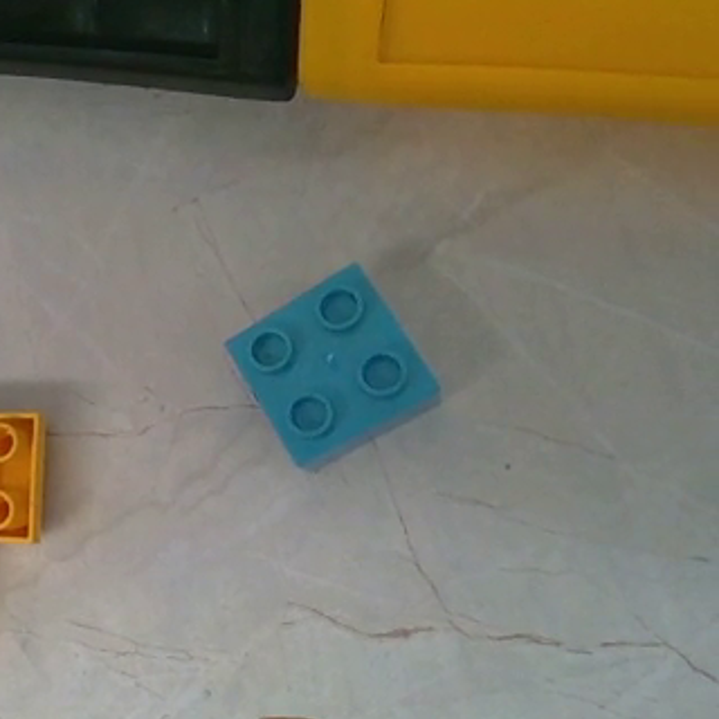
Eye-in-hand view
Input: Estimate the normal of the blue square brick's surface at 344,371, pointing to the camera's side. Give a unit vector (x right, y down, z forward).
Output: (-0.11, -0.18, -0.98)
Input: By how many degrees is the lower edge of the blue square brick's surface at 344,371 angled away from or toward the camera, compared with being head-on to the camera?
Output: 10 degrees toward
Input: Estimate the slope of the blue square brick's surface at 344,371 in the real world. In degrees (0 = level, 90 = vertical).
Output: 1 degree
